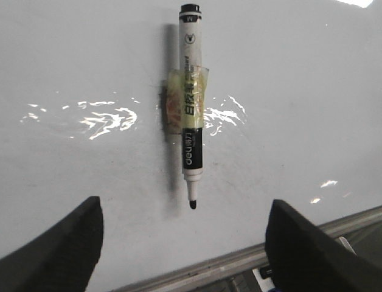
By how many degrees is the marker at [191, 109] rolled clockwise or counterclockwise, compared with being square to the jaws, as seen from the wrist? 3° CCW
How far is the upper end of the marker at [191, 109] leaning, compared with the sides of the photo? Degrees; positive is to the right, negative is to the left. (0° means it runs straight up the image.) -1
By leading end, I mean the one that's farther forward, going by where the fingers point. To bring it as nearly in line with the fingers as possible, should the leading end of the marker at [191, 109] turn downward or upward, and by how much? turn it 74° down
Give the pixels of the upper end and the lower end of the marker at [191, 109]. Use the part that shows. [190, 3] and [192, 208]
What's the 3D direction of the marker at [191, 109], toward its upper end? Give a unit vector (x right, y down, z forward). x=-0.01, y=-0.99, z=-0.12
